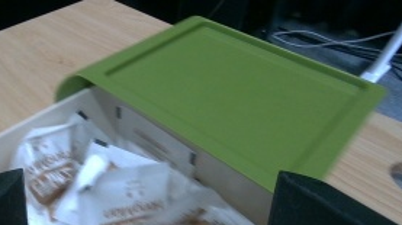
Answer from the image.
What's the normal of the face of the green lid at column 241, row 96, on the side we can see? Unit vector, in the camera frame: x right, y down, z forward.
(0.19, -0.79, -0.58)
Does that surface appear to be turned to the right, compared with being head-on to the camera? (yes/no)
Yes
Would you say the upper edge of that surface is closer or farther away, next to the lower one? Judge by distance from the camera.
Farther away
